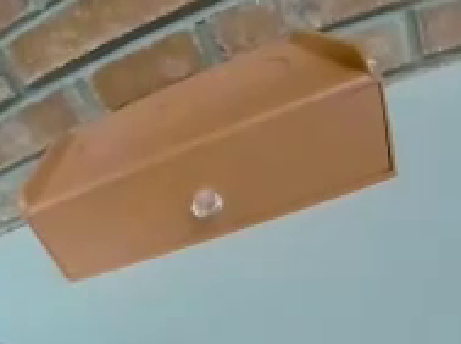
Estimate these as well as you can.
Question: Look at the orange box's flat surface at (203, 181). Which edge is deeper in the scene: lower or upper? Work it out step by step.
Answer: Normal (right, down, forward): [0.14, 0.40, -0.91]
Result: Lower.

